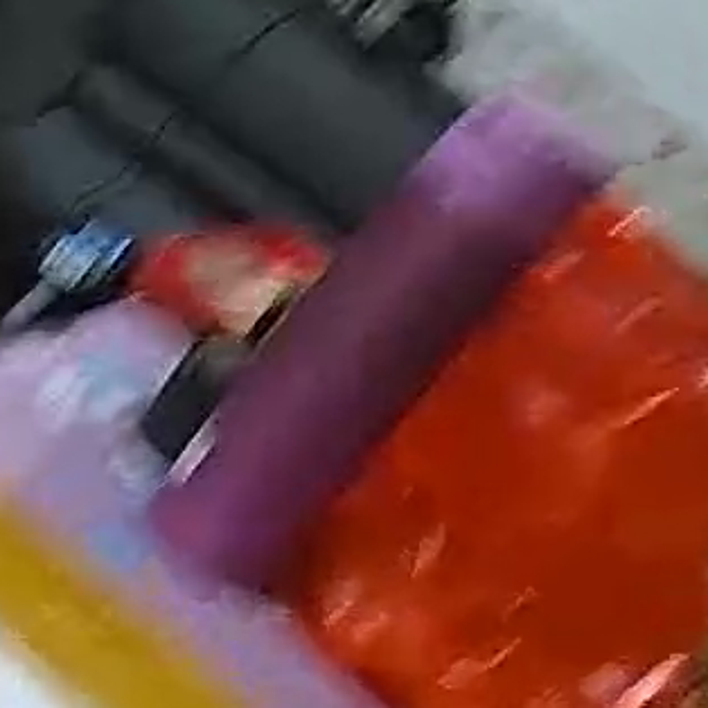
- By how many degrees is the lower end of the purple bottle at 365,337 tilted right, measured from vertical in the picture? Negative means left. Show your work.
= Ends: lower 188,569; upper 557,117
Result: -39
